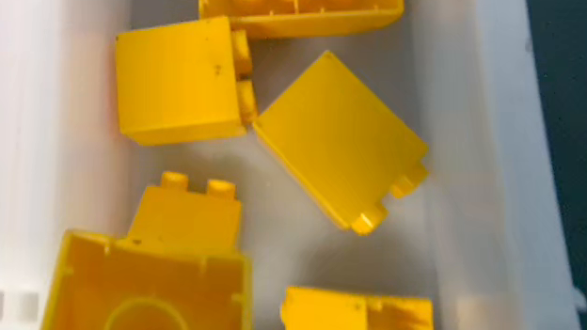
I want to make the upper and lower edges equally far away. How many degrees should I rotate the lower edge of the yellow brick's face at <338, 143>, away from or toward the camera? turn it 4 degrees away from the camera
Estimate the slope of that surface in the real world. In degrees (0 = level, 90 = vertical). 6 degrees
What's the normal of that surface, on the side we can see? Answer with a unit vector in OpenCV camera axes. x=-0.09, y=-0.03, z=-1.00
